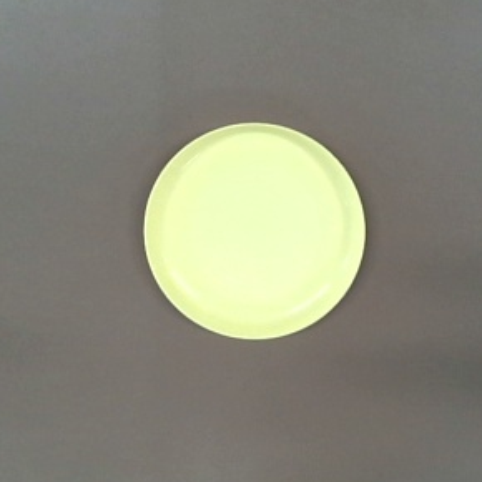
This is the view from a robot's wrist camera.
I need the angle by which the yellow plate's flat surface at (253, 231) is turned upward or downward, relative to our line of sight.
down by 12 deg
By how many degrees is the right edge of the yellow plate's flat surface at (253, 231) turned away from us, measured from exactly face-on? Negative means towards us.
-1
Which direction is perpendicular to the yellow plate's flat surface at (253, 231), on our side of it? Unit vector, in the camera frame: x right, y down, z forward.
x=-0.04, y=0.22, z=-0.98
